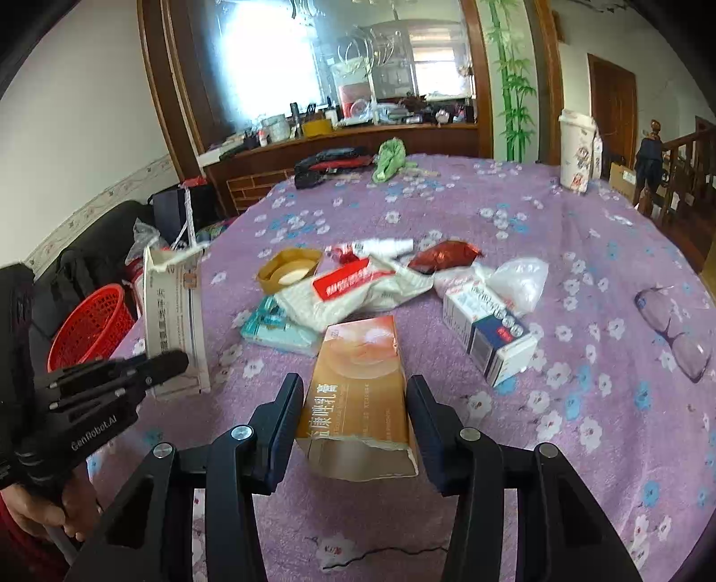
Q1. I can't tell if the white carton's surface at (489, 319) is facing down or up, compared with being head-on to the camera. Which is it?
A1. Up.

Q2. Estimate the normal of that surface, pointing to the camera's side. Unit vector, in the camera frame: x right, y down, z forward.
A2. [-0.17, -0.76, -0.62]

